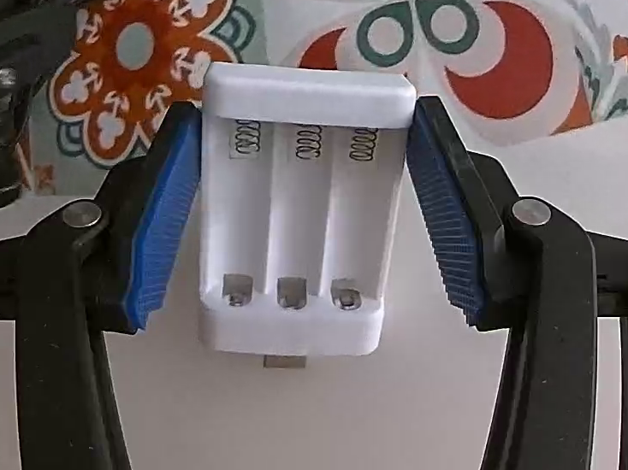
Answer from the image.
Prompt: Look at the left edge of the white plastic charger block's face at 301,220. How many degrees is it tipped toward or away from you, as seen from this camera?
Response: 4° away from me

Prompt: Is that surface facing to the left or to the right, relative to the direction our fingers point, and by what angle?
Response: 3° to the left

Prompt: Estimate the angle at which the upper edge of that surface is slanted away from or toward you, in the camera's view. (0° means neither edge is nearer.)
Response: 24° toward me

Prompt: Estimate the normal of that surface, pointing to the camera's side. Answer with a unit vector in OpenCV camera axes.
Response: x=-0.04, y=0.44, z=-0.90

